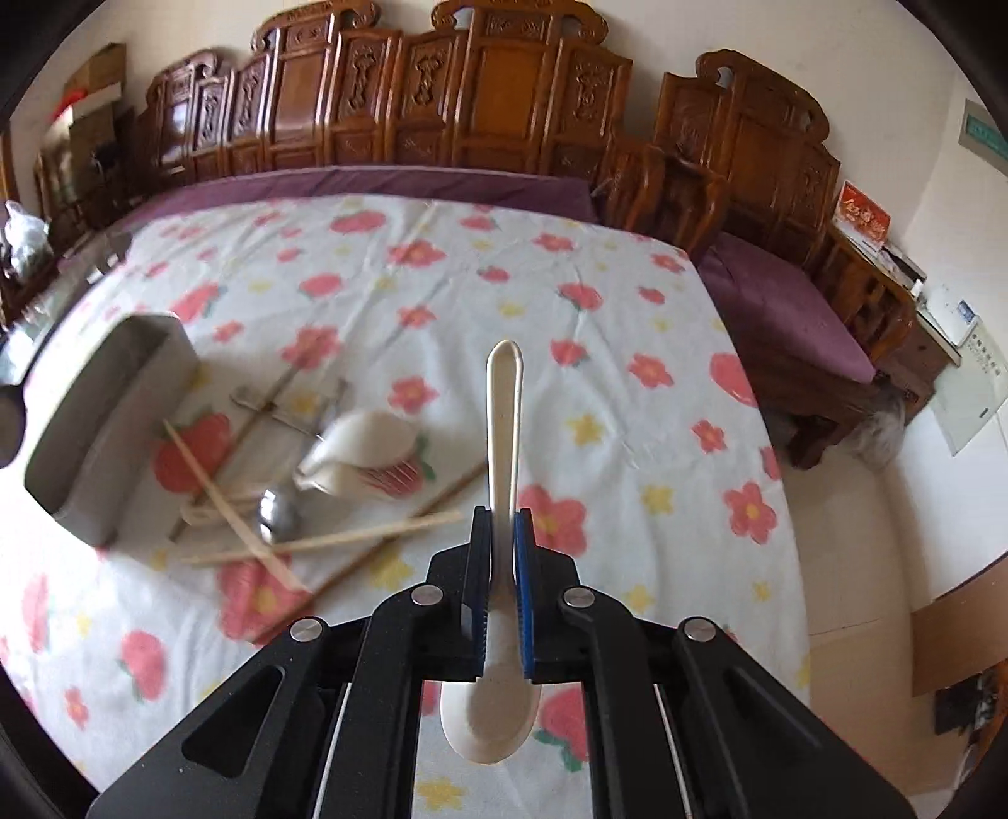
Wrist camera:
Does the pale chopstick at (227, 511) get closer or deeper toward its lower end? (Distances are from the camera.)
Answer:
closer
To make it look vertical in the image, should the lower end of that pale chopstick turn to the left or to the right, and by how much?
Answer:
turn it left by 38 degrees
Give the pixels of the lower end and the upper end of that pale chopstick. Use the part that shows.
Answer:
(301, 594) and (165, 419)
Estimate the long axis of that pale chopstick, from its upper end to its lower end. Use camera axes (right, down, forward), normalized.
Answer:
x=0.83, y=0.49, z=-0.26
